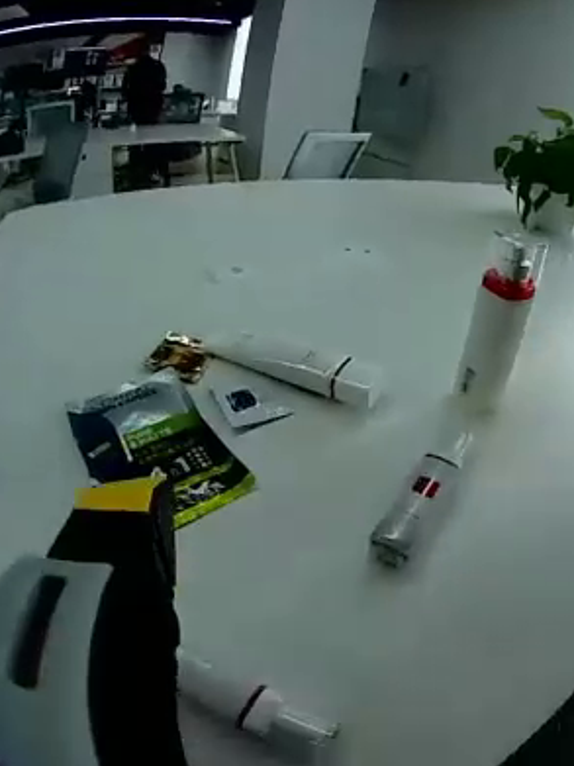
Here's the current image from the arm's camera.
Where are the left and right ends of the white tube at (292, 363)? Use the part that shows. (206, 336) and (380, 388)
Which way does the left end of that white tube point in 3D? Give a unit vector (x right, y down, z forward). [-0.82, -0.25, 0.51]
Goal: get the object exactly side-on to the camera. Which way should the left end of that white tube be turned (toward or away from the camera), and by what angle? Turn it toward the camera by 32°
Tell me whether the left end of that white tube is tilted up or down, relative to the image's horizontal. Up
